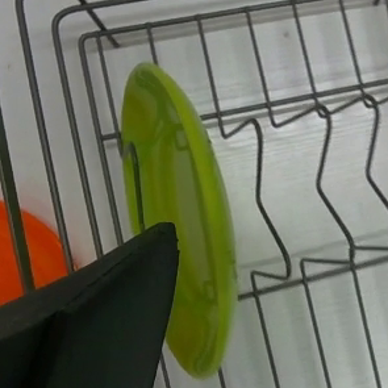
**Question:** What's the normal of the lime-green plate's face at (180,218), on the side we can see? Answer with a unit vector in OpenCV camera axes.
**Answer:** (-0.92, 0.18, -0.35)

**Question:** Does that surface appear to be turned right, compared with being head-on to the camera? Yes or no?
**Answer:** No

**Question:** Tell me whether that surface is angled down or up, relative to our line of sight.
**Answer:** Down

